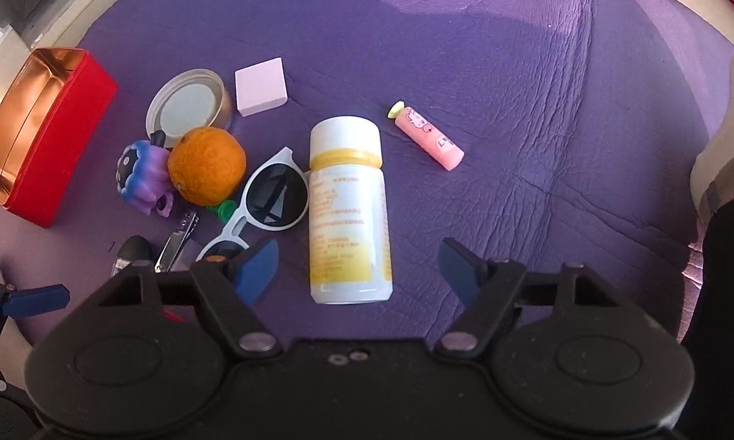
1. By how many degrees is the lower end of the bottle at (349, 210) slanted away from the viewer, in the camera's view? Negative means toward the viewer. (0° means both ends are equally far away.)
-21
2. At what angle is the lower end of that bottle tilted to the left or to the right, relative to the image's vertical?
to the right by 3°
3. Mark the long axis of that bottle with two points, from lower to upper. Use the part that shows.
(353, 303) and (345, 116)
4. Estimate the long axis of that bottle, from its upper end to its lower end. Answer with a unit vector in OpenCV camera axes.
[0.06, 0.95, -0.30]
